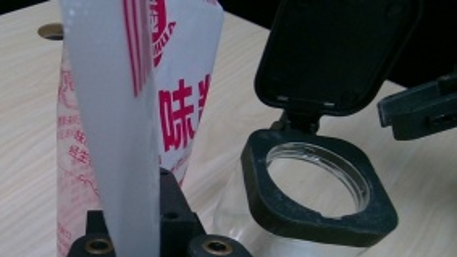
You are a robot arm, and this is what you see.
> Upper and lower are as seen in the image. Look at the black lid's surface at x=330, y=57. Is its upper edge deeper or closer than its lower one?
Closer
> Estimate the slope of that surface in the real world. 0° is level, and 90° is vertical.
82°
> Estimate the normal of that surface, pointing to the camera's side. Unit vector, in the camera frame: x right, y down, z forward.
[0.02, 0.48, -0.87]
